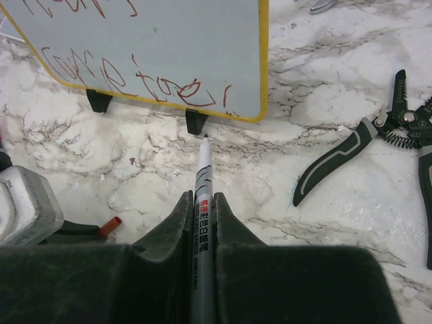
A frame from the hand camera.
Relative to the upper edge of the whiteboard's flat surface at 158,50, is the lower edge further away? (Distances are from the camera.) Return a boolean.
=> True
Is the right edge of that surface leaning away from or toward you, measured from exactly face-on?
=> Toward.
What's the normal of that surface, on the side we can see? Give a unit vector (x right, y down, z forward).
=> [-0.41, 0.76, -0.51]
